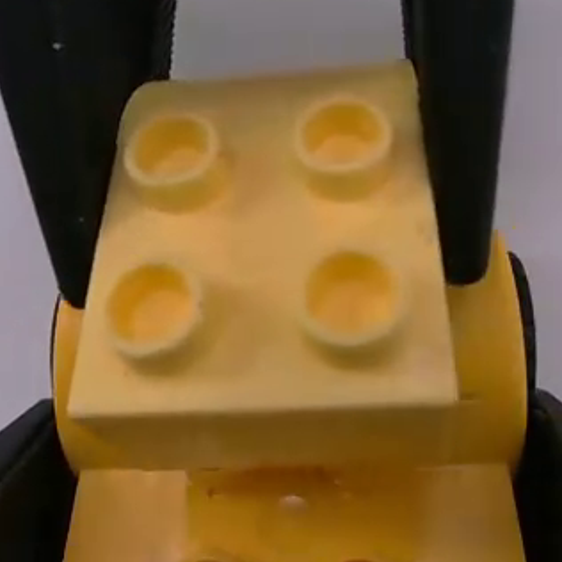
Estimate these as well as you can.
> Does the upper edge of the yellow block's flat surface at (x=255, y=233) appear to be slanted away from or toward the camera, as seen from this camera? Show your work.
Normal (right, down, forward): x=-0.14, y=-0.38, z=-0.91
Result: Away from the camera.
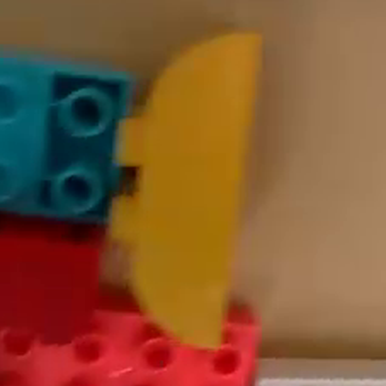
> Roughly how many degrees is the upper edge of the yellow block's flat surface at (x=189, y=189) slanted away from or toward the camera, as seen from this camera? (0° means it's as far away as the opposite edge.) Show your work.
Normal (right, down, forward): x=-0.01, y=0.26, z=-0.97
Result: 15° toward the camera.
